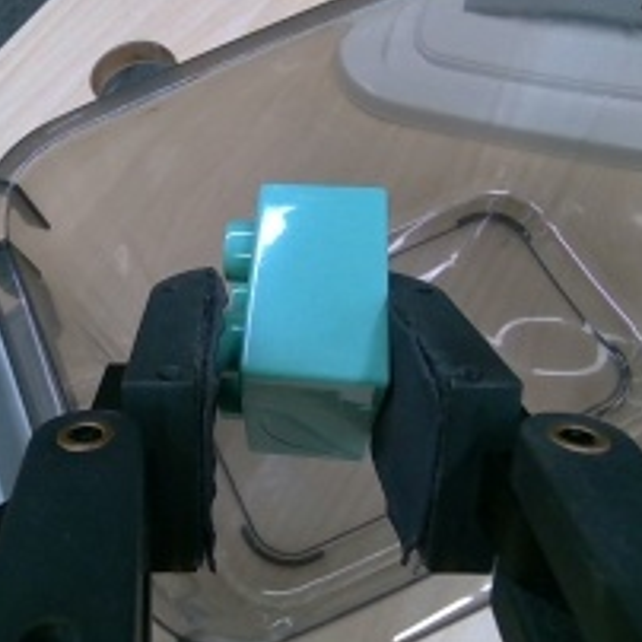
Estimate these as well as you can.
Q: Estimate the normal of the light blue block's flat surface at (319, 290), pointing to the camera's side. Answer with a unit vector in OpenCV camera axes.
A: (0.06, -0.46, -0.89)
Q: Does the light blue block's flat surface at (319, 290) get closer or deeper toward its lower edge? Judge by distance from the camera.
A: Closer
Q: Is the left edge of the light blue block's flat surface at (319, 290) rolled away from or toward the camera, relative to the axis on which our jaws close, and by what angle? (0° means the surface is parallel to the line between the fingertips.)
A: Away by 3 deg
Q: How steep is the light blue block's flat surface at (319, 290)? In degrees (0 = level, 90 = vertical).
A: 5 deg
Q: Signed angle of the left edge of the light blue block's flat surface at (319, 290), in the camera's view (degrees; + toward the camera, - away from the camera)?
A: 4
